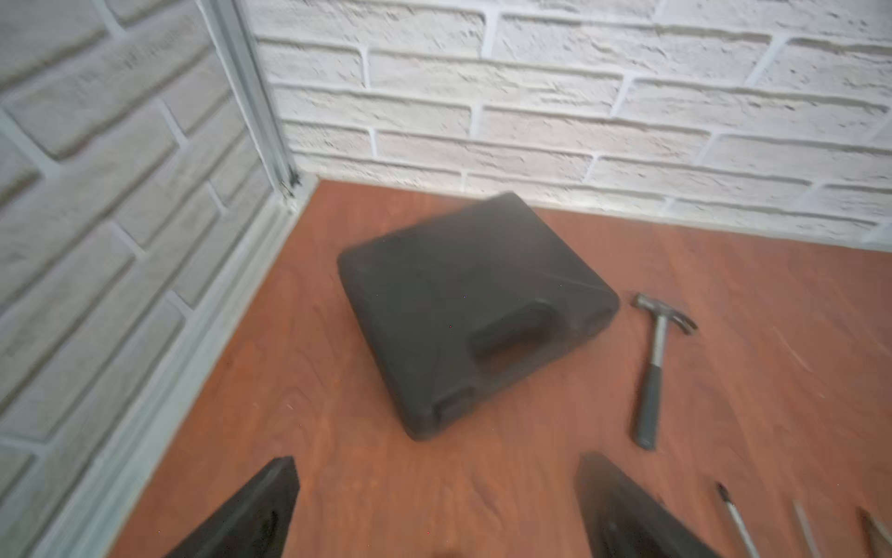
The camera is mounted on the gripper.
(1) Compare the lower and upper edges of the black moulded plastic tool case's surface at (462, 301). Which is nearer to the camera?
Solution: lower
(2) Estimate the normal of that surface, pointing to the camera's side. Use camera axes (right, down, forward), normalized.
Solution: [0.03, -0.61, -0.79]
